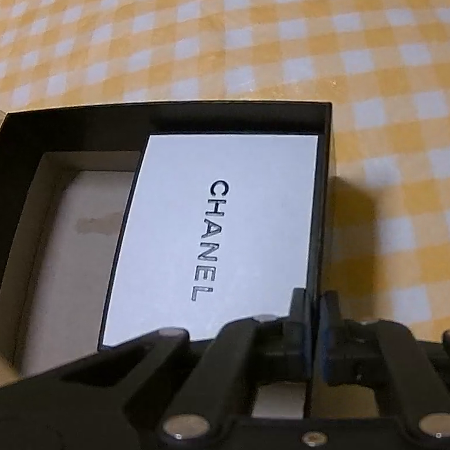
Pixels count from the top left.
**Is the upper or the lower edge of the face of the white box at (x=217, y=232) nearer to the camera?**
the lower edge

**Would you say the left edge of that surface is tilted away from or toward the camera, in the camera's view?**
away from the camera

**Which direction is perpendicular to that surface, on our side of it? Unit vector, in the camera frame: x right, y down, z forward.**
[-0.26, -0.37, -0.89]

